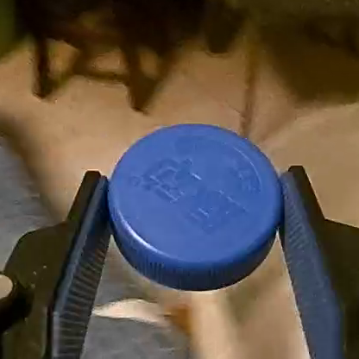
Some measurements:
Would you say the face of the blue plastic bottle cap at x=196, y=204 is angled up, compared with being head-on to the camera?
yes
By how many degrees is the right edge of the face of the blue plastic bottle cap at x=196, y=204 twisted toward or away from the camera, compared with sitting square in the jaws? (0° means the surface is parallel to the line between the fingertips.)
0°
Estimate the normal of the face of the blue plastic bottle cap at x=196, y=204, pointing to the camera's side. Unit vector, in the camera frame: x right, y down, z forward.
(-0.01, -0.57, -0.82)
